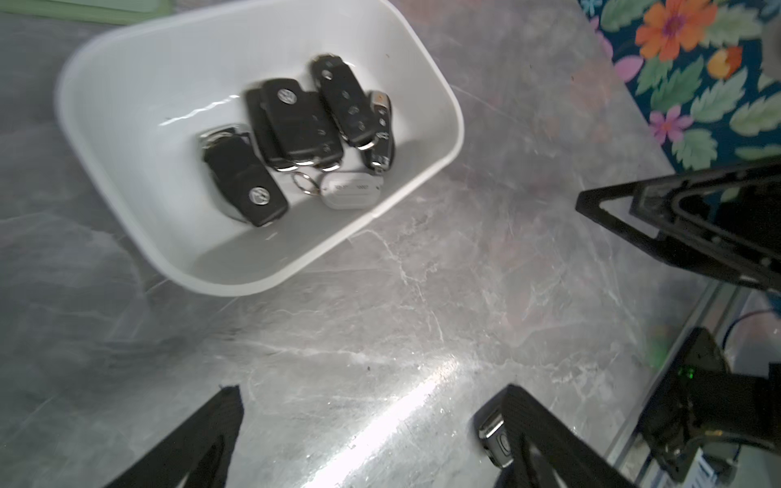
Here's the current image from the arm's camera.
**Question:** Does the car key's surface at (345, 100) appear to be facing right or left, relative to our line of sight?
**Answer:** right

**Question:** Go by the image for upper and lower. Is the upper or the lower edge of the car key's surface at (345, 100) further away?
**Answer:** the upper edge

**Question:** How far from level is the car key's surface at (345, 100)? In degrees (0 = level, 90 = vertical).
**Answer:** 8°

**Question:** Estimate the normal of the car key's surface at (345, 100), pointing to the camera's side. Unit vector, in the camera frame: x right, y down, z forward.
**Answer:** x=0.31, y=-0.13, z=-0.94

